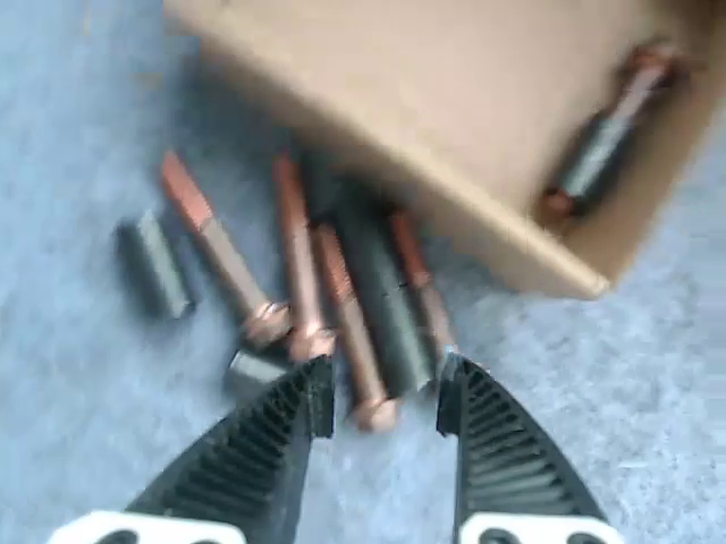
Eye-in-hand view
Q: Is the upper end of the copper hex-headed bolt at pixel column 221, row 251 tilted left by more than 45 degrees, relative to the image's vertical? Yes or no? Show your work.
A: Ends: upper column 161, row 155; lower column 277, row 339
Result: no
